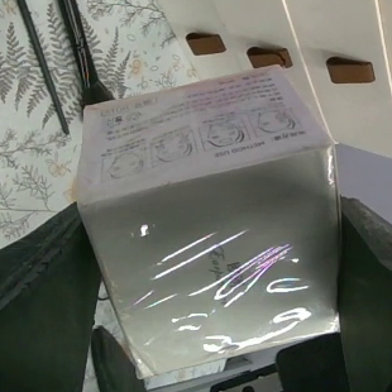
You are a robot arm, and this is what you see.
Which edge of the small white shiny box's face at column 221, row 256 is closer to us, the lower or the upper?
upper
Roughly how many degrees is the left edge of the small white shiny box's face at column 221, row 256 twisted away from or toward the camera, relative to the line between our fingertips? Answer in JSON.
{"direction": "toward", "degrees": 8}
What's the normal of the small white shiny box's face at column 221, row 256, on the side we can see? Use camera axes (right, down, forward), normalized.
(0.08, 0.56, -0.82)
